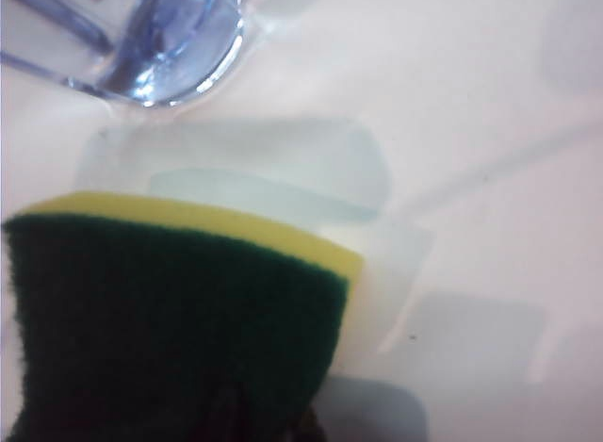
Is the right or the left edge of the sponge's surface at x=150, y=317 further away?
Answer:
Left.
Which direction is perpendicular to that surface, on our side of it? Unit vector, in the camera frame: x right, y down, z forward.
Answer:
x=-0.32, y=-0.04, z=-0.95
